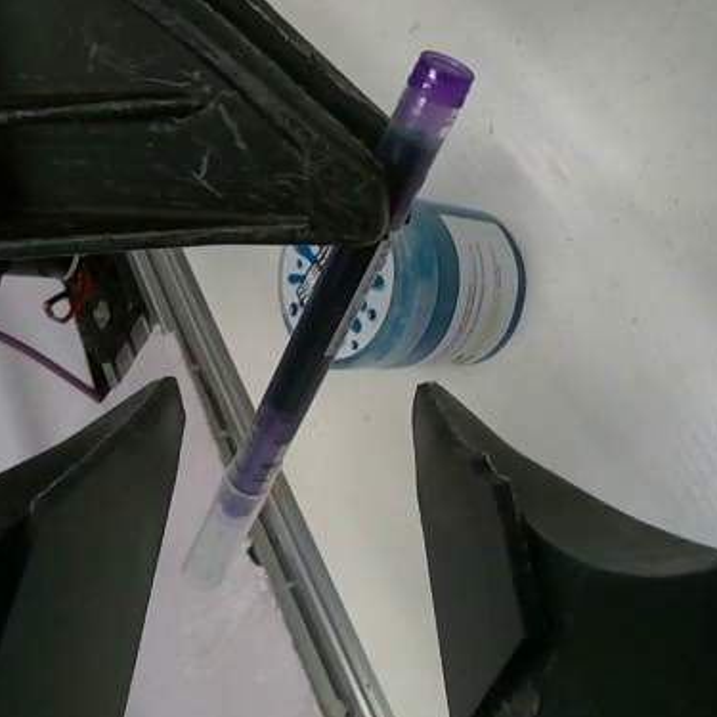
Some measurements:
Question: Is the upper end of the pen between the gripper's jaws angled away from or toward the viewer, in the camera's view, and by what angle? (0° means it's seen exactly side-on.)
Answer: Toward the viewer by 36 deg.

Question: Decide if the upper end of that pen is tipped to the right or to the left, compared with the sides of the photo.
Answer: To the right.

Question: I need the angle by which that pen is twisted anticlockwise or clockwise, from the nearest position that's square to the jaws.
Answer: Clockwise by 23 deg.

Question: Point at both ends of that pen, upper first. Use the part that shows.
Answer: (459, 61) and (196, 584)

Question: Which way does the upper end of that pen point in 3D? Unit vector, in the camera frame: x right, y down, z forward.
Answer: [0.41, -0.74, -0.53]

